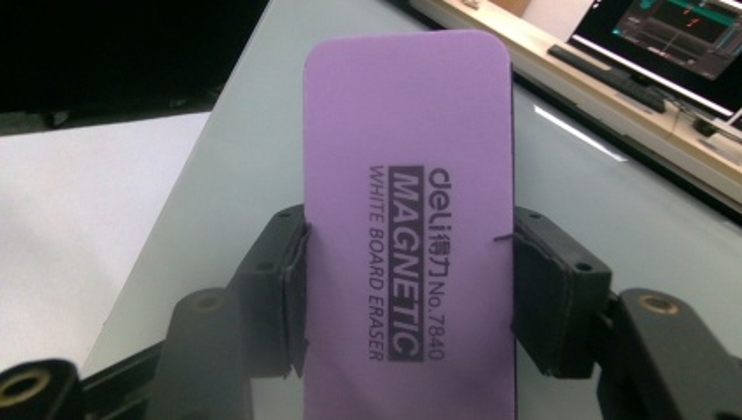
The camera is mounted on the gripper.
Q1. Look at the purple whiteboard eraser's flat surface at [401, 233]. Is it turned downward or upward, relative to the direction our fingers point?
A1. Upward

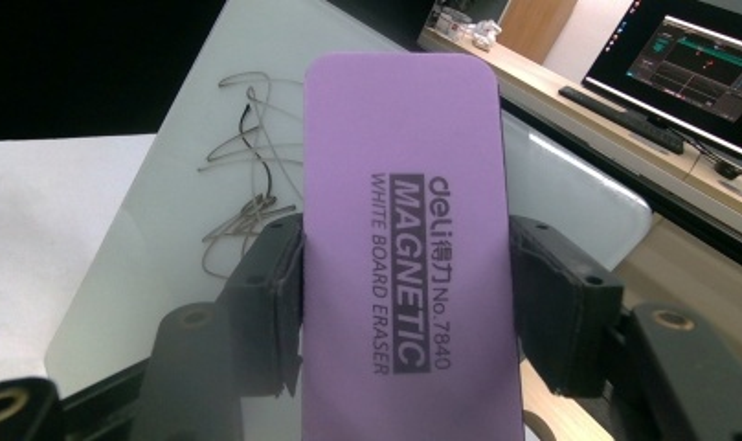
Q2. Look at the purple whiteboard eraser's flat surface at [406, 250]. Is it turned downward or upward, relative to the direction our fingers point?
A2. Upward

